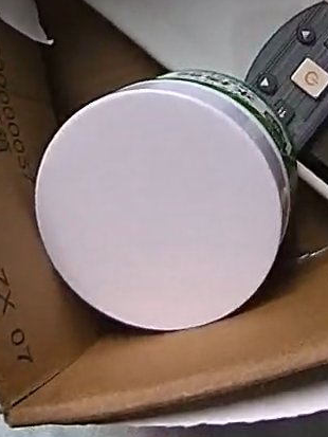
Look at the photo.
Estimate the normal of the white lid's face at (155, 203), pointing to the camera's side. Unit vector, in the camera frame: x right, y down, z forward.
(-0.24, 0.29, -0.93)
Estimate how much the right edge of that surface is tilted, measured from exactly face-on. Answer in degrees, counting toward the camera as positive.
15
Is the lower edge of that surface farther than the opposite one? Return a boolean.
True
